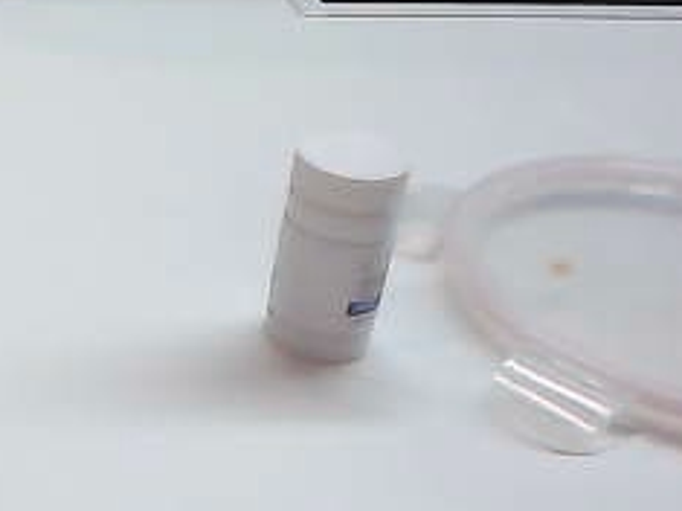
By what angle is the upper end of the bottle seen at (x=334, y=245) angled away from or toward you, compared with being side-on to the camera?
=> 30 degrees toward
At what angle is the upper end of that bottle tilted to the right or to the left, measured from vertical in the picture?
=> 11 degrees right
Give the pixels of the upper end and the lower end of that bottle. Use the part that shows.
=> (x=356, y=133) and (x=312, y=357)
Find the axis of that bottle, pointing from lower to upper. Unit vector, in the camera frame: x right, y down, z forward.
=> [0.16, -0.85, -0.50]
